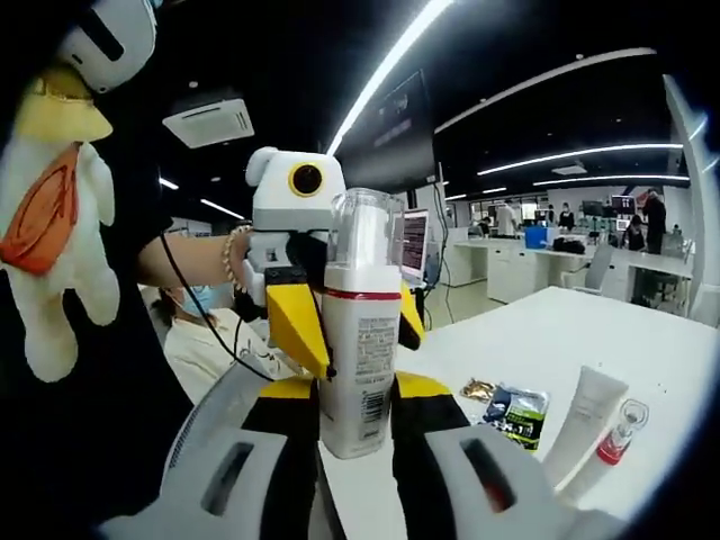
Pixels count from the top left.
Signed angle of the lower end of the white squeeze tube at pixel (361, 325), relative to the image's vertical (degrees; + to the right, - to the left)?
-3
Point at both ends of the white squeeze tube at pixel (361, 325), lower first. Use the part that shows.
(354, 459) and (366, 188)
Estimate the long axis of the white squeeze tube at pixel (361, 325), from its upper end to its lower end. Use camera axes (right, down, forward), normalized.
(-0.04, 1.00, -0.05)
